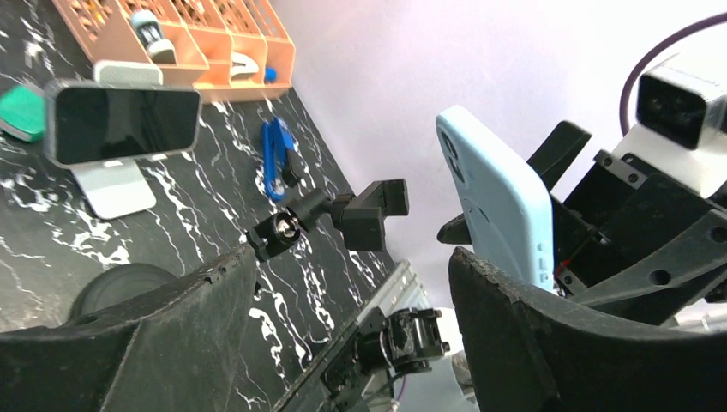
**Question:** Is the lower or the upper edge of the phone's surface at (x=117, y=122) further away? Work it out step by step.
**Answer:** Normal (right, down, forward): x=0.86, y=0.42, z=-0.27
Result: the lower edge

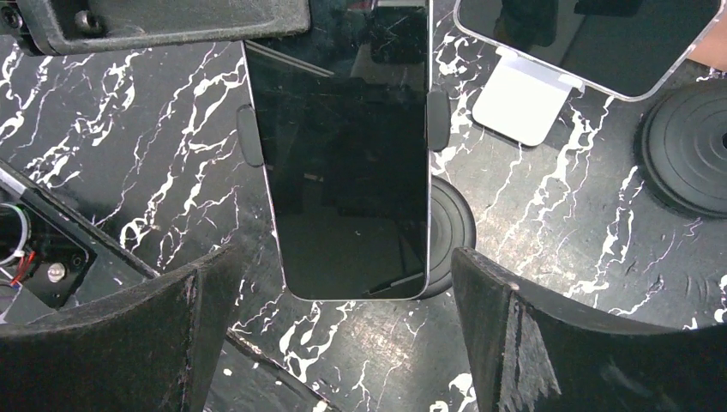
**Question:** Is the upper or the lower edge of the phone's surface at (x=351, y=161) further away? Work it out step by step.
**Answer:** Normal (right, down, forward): x=-0.07, y=0.41, z=-0.91
Result: the lower edge

